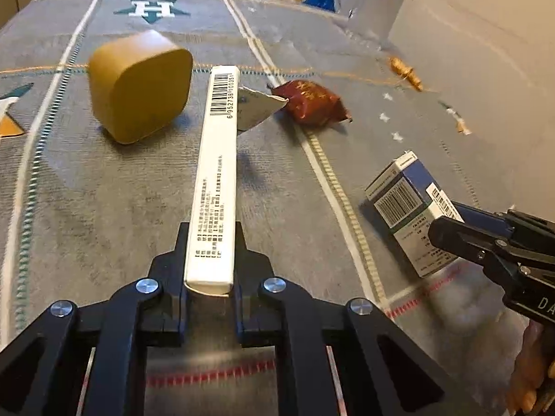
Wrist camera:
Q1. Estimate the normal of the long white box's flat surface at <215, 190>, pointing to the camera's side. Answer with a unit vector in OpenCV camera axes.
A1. (0.11, -0.50, -0.86)

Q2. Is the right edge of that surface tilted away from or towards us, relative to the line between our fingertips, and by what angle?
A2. towards us by 6 degrees

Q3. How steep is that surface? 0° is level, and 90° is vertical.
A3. 14 degrees

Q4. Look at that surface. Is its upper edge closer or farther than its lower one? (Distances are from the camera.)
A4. farther

